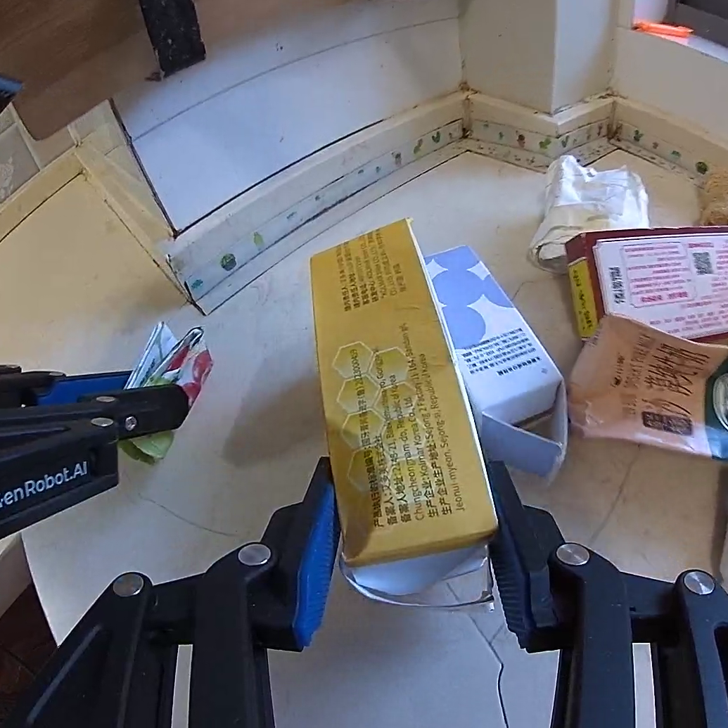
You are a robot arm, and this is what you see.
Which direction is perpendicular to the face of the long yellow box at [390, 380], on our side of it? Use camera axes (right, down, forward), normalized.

x=-0.27, y=-0.54, z=-0.80

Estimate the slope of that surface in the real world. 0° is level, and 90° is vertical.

4°.

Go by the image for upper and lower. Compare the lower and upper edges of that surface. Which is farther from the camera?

The upper edge.

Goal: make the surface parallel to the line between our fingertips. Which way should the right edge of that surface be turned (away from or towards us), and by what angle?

Turn it 11° away from us.

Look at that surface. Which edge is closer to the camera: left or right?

The right edge.

